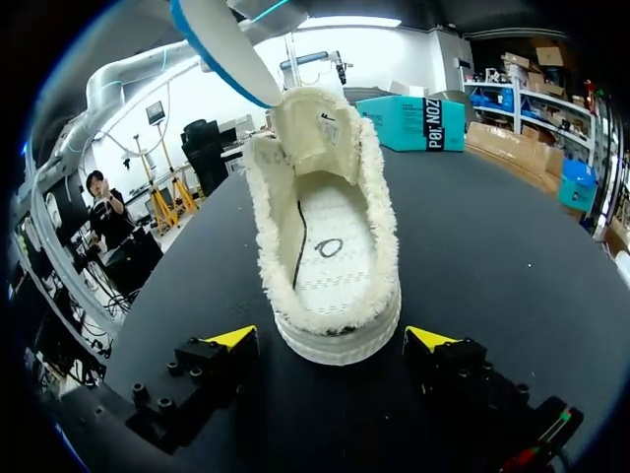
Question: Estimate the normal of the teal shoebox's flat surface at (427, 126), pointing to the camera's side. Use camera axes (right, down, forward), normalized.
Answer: [0.08, 0.56, -0.82]

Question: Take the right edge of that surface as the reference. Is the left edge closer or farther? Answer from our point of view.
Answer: closer

